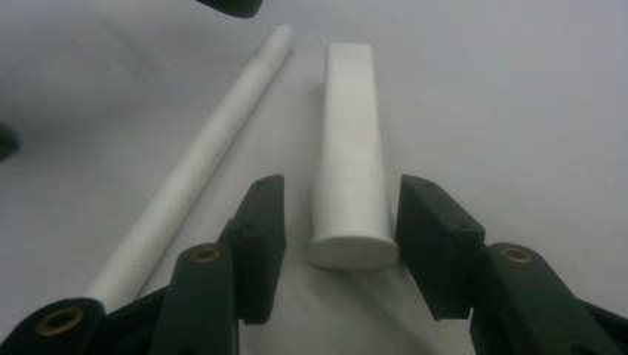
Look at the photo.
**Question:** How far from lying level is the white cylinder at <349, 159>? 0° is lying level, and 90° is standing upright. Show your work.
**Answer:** Ends: upper <350, 44>; lower <349, 270>
Axis, lower to upper (right, down, forward): [0.07, -0.82, 0.57]
Up: [0.00, -0.53, -0.85]
Result: 3°

